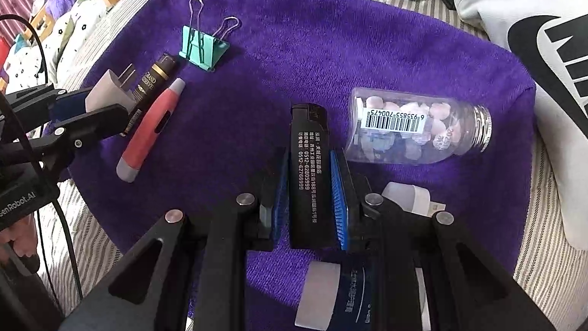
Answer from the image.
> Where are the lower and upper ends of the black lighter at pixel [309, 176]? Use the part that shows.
[314, 250] and [304, 103]
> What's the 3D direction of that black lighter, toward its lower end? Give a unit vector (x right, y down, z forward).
[0.04, 0.97, -0.24]
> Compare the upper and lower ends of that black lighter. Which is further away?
upper
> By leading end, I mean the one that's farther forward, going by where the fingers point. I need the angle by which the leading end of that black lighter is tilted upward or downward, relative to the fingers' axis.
45° up
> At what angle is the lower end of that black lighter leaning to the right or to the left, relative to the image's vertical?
4° right
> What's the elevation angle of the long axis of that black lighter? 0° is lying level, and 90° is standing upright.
2°
